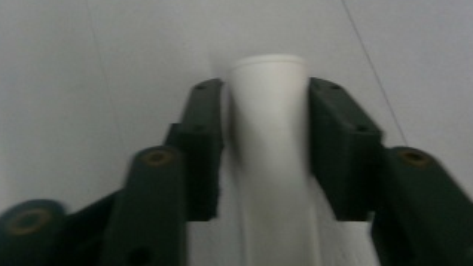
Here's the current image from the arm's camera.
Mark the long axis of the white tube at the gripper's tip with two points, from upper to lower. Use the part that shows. column 266, row 55 and column 280, row 265
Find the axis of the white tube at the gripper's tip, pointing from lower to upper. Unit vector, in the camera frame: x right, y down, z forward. x=-0.05, y=-1.00, z=0.00
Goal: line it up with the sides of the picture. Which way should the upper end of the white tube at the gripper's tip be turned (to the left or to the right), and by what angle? turn it 4 degrees to the right
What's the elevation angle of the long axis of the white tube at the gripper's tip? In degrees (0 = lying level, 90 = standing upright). 4 degrees
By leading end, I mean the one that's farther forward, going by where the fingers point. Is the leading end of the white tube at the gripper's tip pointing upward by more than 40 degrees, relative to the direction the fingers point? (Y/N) Y
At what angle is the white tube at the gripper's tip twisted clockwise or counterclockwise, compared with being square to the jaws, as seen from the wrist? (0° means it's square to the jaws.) 4 degrees counterclockwise
